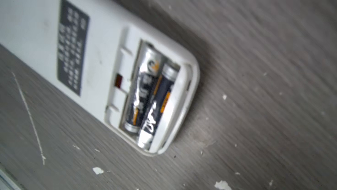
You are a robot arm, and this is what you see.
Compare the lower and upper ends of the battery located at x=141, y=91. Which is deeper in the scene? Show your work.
Ends: upper x=153, y=46; lower x=130, y=132
Axis, lower to upper (right, down, forward): x=0.35, y=-0.88, z=-0.32
Result: the lower end

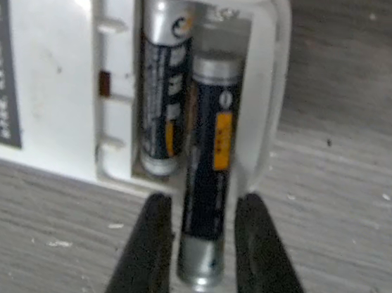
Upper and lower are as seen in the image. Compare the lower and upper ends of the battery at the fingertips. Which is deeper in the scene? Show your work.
Ends: upper x=220, y=52; lower x=195, y=289
Axis, lower to upper (right, down, forward): x=0.09, y=-0.87, z=-0.49
Result: the lower end

